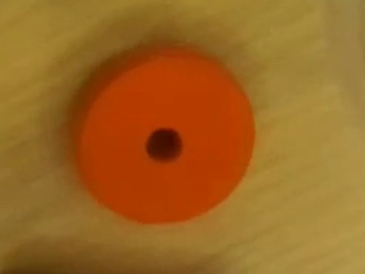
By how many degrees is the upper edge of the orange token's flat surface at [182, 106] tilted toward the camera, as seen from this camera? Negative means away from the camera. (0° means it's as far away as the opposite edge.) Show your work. Normal (right, down, forward): x=0.21, y=0.37, z=-0.91
Result: 20
